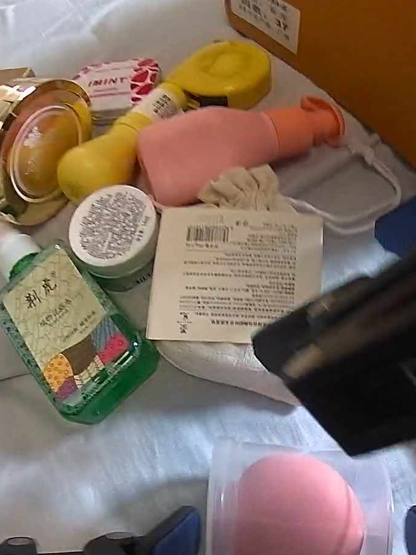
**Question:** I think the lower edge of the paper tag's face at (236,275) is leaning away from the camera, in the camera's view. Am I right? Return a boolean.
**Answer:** False

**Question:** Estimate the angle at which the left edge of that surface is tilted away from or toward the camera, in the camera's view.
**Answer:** 1 deg away.

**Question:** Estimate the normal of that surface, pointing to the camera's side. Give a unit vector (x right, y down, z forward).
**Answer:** [-0.07, -0.31, -0.95]

